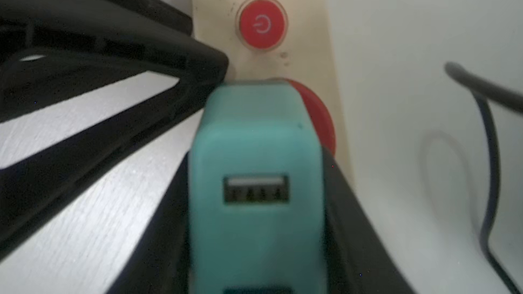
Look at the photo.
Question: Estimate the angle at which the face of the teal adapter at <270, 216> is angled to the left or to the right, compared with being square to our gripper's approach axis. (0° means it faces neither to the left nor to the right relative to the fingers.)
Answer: 2 degrees right

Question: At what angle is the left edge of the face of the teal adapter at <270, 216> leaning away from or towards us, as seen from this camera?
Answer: 4 degrees towards

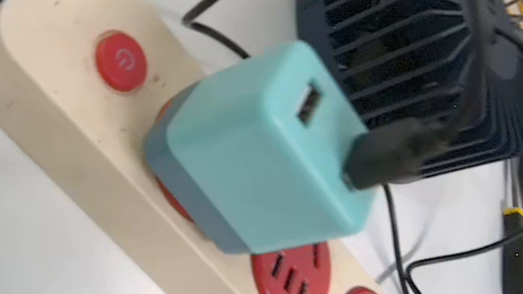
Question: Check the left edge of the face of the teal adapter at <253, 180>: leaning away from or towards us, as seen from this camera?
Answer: Away

